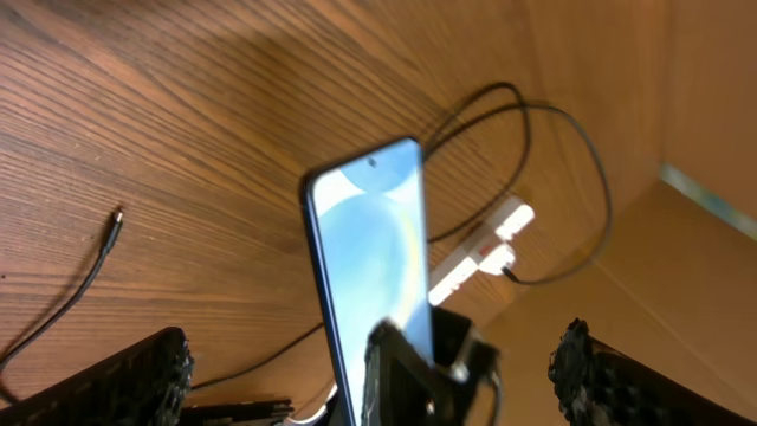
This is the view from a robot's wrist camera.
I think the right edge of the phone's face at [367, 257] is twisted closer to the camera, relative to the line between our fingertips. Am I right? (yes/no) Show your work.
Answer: Normal (right, down, forward): x=0.71, y=0.21, z=-0.67
Line between the fingertips: x=1.00, y=0.01, z=0.00
Result: No
